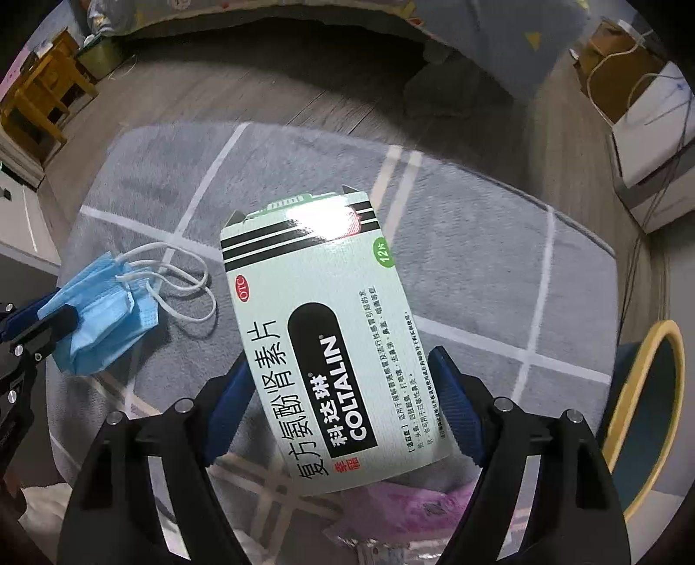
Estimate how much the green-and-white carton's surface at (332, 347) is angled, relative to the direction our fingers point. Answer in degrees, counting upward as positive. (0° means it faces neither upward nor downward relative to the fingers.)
27
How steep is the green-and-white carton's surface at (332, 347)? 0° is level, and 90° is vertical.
2°
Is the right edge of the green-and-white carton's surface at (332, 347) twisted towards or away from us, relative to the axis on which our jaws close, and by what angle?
away from us by 1°
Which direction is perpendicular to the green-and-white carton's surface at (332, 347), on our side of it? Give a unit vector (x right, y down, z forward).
[0.04, -0.23, -0.97]
